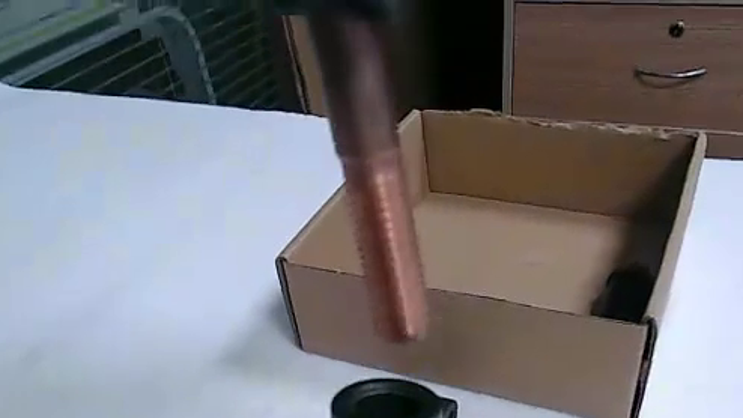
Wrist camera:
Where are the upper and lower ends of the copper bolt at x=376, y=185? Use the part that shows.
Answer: x=341, y=8 and x=406, y=341
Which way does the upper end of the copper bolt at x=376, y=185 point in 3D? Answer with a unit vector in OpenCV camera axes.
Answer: x=-0.19, y=-0.97, z=-0.14
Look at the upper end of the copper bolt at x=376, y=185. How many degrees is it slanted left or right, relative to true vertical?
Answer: 5° left.
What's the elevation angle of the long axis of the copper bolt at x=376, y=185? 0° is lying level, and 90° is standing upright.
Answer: 69°.
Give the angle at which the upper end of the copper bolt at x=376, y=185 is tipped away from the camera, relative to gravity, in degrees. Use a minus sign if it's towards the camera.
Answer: 21
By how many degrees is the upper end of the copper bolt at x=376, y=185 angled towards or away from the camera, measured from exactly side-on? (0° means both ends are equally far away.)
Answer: 7° towards.
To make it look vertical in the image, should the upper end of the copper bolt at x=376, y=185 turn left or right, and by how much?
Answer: Turn it 11° right.
